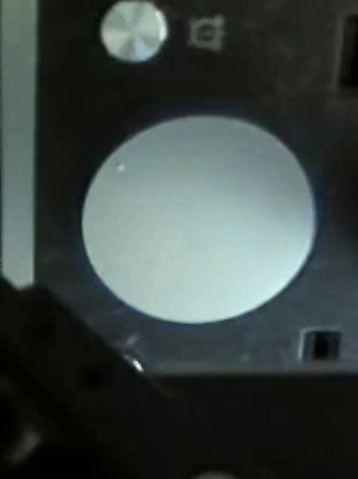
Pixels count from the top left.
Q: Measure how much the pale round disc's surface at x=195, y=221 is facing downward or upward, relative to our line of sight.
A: Down by 25°
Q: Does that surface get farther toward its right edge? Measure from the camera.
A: Yes
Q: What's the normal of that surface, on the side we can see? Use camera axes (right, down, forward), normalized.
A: (0.23, 0.43, -0.87)
